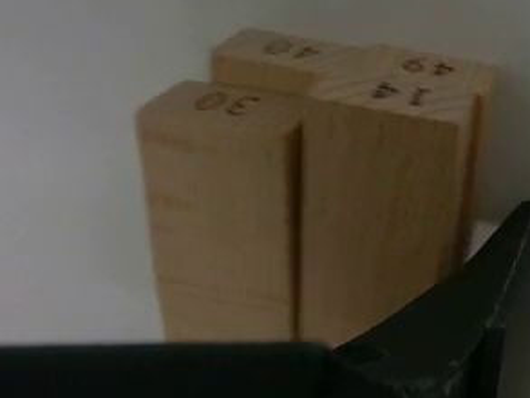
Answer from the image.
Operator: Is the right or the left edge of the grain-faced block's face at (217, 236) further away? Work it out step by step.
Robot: Normal (right, down, forward): [-0.39, 0.50, -0.77]
Result: the left edge
